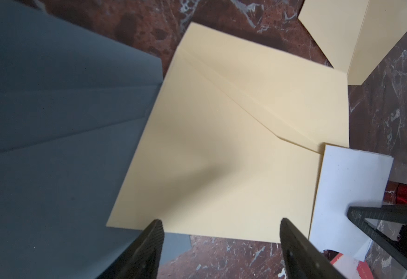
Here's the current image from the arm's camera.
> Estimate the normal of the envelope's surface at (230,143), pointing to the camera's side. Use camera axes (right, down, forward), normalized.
[0.33, 0.05, -0.94]
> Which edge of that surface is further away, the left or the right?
right
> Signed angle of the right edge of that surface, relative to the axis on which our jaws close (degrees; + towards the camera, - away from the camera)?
-26
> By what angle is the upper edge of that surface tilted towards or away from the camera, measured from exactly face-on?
5° towards
